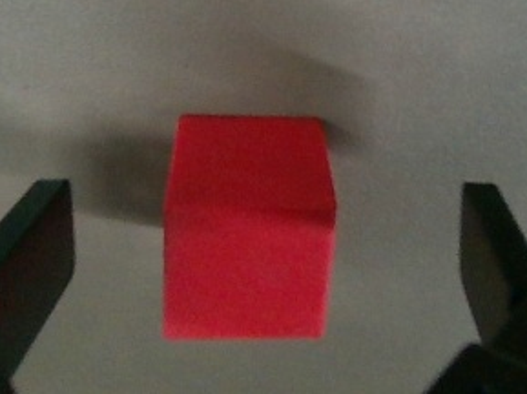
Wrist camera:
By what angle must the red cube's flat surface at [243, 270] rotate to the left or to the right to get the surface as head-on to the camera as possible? 0 degrees
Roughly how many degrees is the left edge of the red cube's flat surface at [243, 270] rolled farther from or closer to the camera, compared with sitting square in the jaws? closer to the camera by 4 degrees
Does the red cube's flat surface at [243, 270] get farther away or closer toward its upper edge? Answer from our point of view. closer
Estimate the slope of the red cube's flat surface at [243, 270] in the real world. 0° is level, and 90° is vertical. 4 degrees
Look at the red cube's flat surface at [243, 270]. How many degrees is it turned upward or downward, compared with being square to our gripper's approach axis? downward by 9 degrees
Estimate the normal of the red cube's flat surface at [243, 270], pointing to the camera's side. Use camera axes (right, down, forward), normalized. [0.01, 0.54, -0.84]
